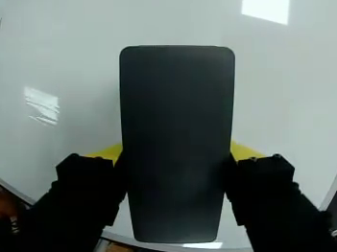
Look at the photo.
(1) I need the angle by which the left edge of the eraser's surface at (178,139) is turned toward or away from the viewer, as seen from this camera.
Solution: 3° toward the viewer
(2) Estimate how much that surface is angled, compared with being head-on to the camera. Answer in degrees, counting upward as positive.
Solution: -20
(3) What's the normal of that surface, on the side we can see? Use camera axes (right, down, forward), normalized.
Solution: (0.00, 0.28, -0.96)
